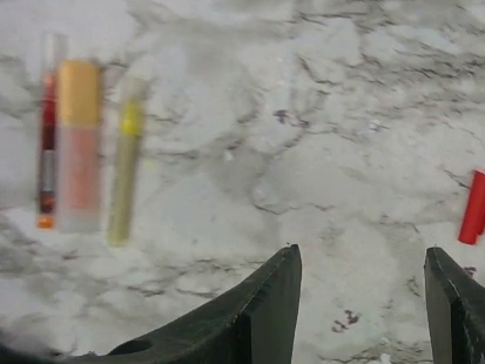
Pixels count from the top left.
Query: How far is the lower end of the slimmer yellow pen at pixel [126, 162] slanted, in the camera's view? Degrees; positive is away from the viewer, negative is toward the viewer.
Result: 8
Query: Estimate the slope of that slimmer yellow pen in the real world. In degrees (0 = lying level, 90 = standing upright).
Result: 1 degree
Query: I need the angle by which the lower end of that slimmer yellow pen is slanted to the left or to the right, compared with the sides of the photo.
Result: to the left by 6 degrees
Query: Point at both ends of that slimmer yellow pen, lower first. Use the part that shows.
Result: [117, 246] and [136, 78]
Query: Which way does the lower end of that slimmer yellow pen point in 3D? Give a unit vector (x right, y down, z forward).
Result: [-0.14, 0.98, 0.14]
